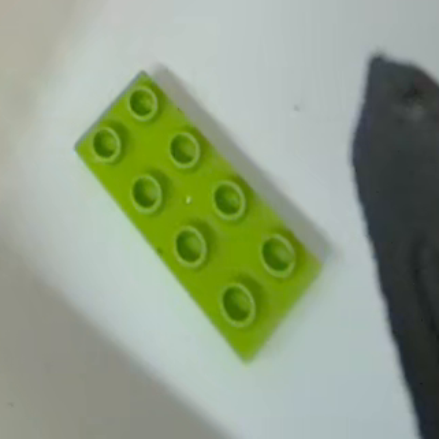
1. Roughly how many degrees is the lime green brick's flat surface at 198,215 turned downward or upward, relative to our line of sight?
Up by 8 degrees.
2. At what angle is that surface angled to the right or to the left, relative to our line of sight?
Left by 7 degrees.
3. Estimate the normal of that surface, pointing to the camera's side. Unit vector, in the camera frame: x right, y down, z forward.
(-0.11, -0.13, -0.99)
